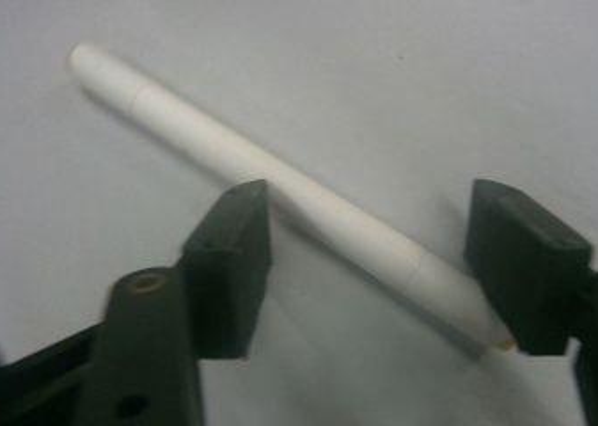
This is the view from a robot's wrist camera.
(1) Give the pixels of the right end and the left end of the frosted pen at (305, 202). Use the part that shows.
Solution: (514, 333) and (70, 54)
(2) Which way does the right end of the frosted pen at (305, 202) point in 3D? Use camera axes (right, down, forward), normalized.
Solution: [0.82, 0.52, -0.24]
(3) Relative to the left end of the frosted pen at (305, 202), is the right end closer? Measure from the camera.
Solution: Yes.
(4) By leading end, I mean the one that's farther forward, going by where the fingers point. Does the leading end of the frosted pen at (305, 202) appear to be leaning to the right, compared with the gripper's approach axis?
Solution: No.
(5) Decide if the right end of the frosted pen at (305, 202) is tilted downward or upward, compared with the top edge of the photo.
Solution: Down.
